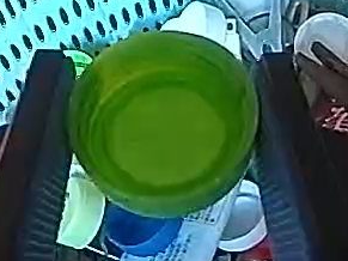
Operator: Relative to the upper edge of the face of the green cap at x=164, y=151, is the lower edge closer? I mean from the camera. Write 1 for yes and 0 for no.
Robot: 1
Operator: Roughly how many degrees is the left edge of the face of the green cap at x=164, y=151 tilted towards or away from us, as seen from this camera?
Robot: 3° away.
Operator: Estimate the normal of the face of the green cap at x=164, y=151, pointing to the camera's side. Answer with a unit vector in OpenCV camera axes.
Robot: [-0.04, -0.25, -0.97]
